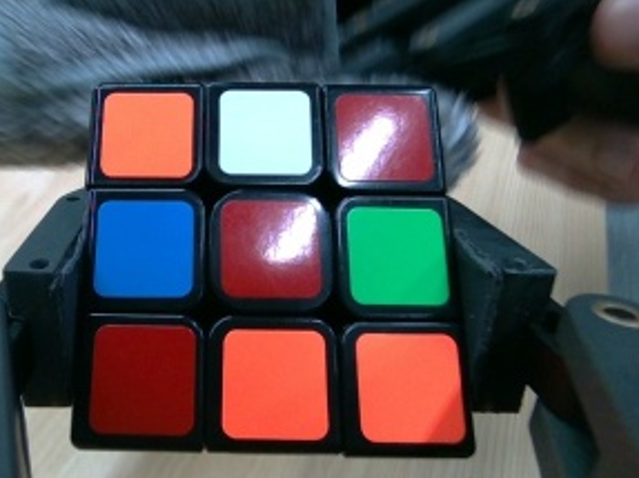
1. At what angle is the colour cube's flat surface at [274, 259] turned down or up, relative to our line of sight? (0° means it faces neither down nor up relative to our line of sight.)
11 degrees up
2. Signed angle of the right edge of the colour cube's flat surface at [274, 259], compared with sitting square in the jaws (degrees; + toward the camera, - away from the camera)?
4
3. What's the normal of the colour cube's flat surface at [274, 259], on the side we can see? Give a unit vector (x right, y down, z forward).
[0.16, -0.22, -0.96]
